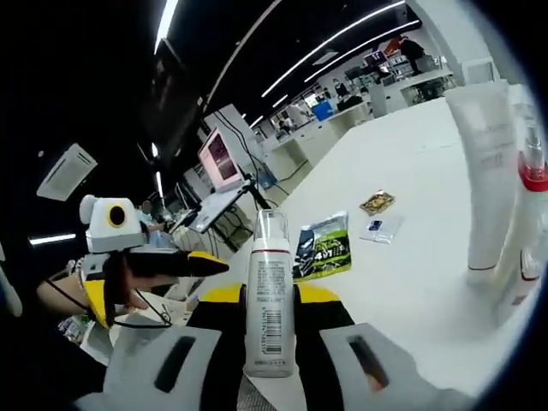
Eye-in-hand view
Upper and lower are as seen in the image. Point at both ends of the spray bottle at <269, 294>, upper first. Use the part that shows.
<270, 210> and <269, 377>
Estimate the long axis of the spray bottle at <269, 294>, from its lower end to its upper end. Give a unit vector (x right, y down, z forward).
x=-0.01, y=-0.73, z=0.68
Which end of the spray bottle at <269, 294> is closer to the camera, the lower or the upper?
lower
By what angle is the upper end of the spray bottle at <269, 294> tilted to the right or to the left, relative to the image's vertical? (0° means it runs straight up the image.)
0 degrees
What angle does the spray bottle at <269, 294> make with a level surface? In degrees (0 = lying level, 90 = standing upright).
21 degrees
